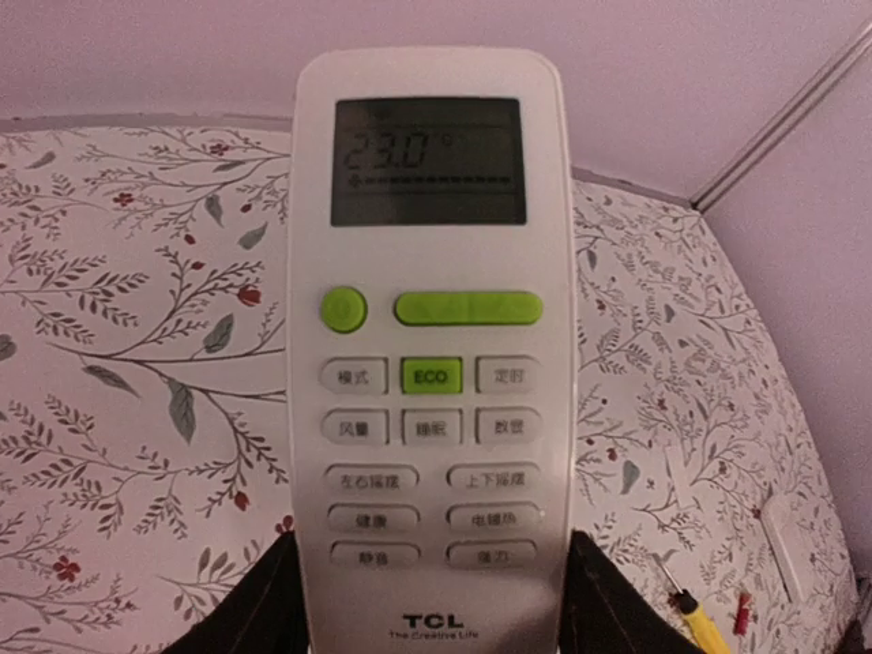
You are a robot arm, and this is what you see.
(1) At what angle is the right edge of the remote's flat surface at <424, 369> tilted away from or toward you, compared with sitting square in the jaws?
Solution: away by 3 degrees
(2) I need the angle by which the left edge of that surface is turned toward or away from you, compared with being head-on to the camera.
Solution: toward by 2 degrees
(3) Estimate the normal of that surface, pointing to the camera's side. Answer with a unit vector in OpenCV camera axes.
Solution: (0.05, -0.01, -1.00)
